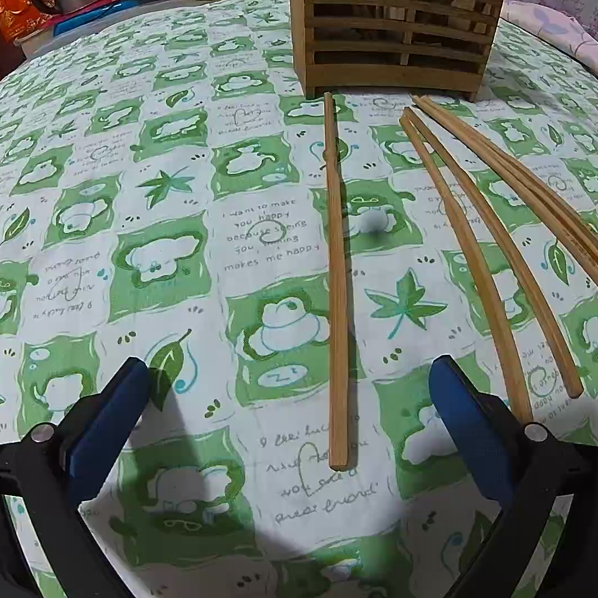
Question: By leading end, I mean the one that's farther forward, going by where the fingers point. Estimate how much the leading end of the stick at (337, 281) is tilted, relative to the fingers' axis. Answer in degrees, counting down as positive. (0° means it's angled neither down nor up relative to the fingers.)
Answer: -41

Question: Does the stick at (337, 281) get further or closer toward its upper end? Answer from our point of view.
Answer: further

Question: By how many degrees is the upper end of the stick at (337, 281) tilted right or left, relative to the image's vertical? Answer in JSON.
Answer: {"direction": "left", "degrees": 2}

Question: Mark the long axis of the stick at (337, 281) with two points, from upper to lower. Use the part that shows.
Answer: (327, 92) and (337, 470)

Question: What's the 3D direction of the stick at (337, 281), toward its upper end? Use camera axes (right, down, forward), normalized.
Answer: (0.04, -0.89, 0.46)

